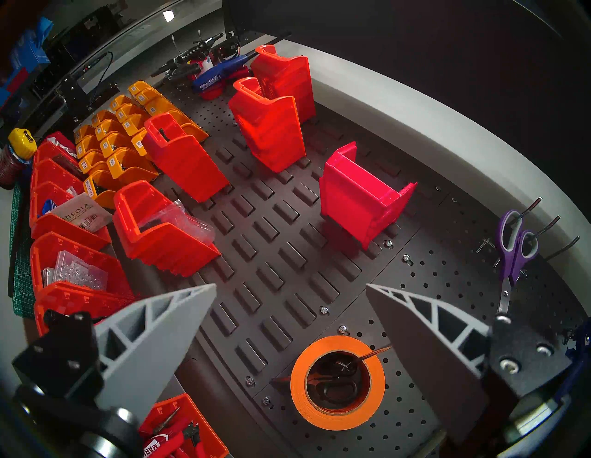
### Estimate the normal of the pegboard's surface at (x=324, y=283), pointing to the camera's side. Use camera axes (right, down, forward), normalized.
[-0.14, -0.41, -0.90]

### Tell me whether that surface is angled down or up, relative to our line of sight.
Up

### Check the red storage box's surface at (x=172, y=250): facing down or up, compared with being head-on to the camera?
Down

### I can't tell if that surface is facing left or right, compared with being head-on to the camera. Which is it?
Right

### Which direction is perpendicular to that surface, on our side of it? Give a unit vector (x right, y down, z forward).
[0.58, 0.73, -0.36]

